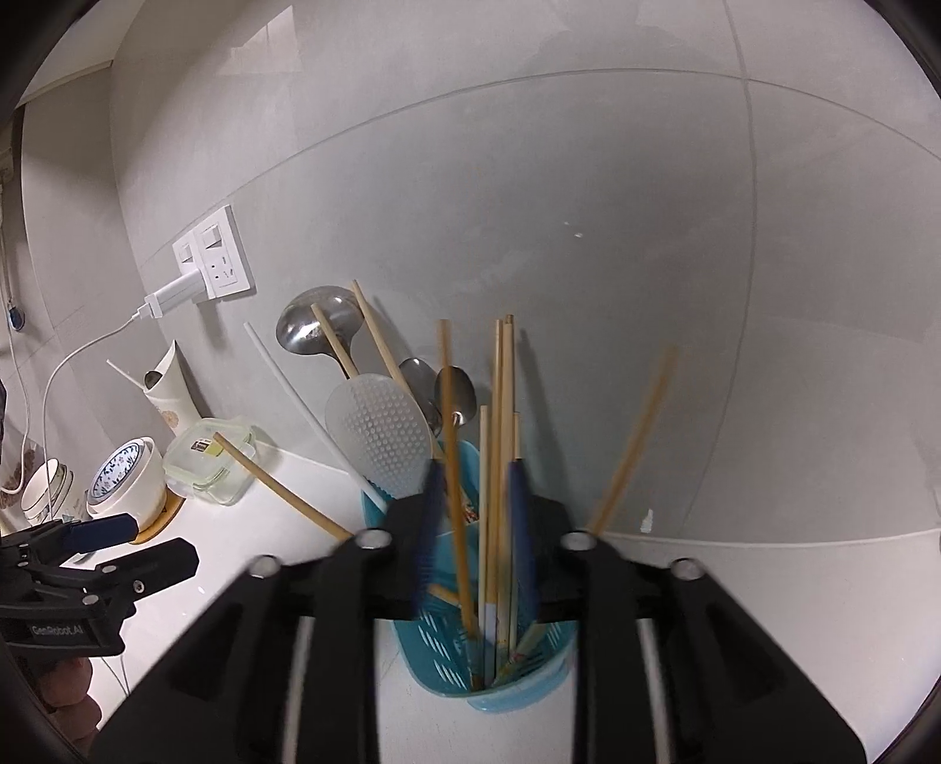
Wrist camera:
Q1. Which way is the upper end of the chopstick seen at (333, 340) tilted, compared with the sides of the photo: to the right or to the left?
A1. to the left

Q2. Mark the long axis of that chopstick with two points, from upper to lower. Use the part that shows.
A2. (313, 303) and (354, 377)

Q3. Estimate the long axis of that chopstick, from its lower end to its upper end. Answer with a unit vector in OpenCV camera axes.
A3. x=-0.47, y=-0.85, z=-0.22

